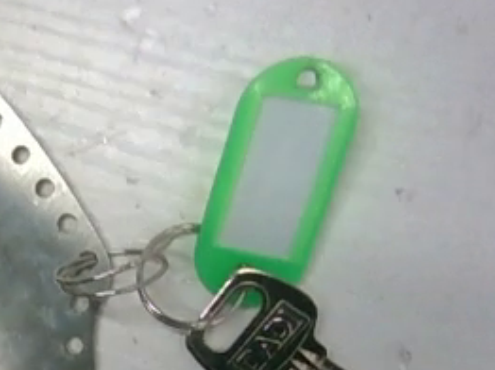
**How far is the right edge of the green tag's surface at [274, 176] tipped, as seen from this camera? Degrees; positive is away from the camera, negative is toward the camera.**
0

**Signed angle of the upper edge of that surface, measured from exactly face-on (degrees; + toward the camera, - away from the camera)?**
6

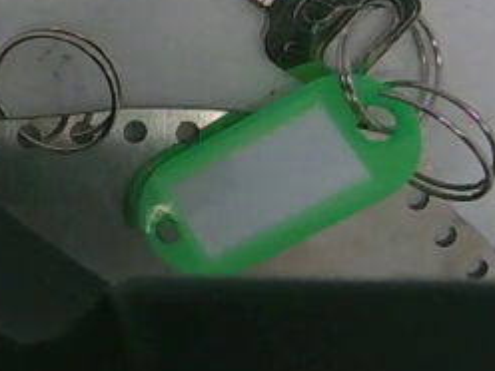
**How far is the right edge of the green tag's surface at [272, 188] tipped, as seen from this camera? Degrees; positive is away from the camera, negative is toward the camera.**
8

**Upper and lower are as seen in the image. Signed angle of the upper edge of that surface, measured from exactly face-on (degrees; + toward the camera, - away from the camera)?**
0

